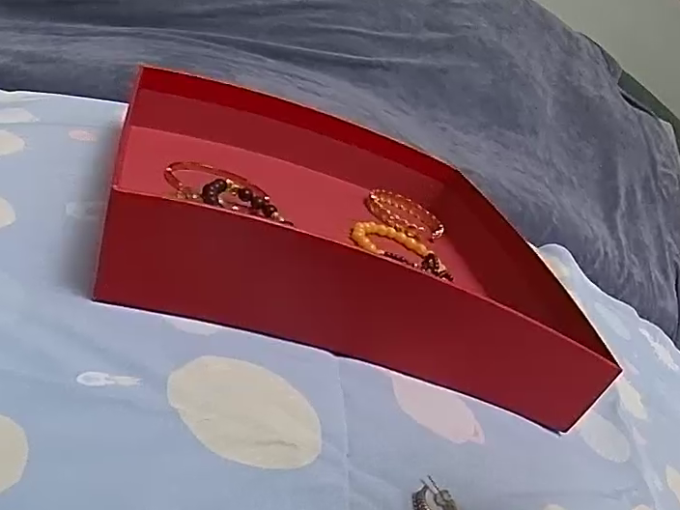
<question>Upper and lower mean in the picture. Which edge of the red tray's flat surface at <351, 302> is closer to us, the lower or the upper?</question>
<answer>Upper</answer>
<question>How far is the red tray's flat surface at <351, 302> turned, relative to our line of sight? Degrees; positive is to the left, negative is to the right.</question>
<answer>-13</answer>
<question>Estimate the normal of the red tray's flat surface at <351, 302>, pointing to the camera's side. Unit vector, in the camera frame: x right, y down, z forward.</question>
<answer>(0.19, 0.50, -0.84)</answer>
